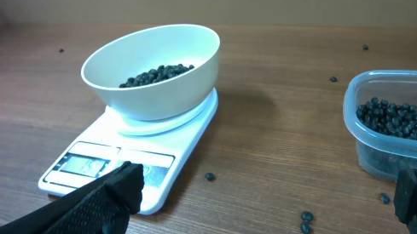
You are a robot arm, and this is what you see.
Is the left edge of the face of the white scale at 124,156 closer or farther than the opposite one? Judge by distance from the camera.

farther

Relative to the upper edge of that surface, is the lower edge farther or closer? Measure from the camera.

closer

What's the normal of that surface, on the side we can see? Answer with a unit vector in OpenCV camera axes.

(-0.26, -0.67, -0.69)

